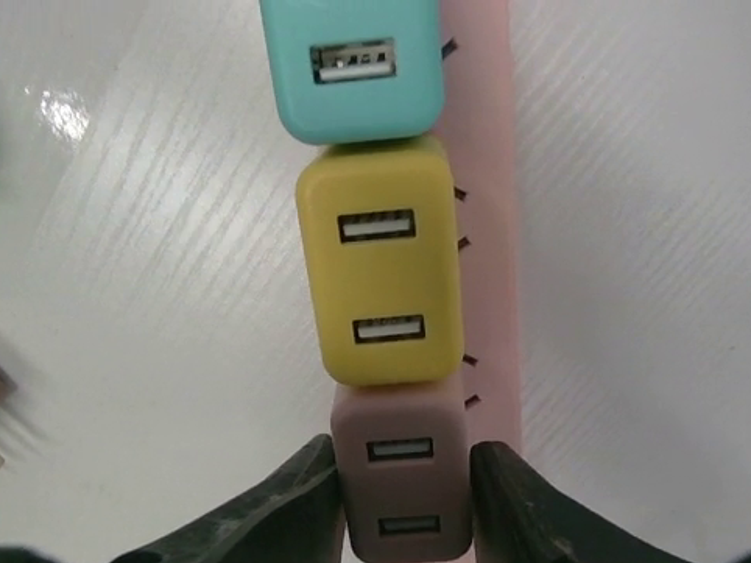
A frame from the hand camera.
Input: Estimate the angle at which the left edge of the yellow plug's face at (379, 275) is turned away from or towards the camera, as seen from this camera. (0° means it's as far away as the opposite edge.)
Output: 3° away from the camera
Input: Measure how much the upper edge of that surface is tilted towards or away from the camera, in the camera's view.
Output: 16° towards the camera
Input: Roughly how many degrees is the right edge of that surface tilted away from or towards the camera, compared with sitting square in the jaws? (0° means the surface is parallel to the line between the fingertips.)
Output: 1° away from the camera
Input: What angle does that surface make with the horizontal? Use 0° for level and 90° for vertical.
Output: 0°
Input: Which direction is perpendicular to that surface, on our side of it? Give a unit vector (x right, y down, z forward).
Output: x=-0.05, y=0.28, z=-0.96
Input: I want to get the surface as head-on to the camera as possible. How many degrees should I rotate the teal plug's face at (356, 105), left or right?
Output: turn it 6° right
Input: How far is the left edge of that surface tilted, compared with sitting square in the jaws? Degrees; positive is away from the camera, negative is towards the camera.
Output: 1
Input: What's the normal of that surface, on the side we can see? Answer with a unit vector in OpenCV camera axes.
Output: x=-0.07, y=0.29, z=-0.95
